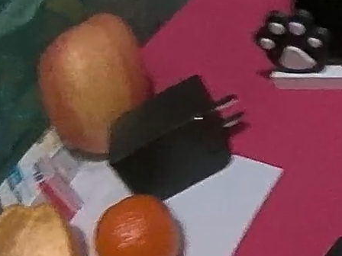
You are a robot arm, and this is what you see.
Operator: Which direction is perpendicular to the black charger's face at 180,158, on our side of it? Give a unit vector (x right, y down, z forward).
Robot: [0.04, 0.54, -0.84]
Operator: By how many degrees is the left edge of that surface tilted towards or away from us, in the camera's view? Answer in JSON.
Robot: {"direction": "towards", "degrees": 5}
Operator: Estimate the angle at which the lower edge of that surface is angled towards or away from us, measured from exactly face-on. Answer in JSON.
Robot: {"direction": "away", "degrees": 36}
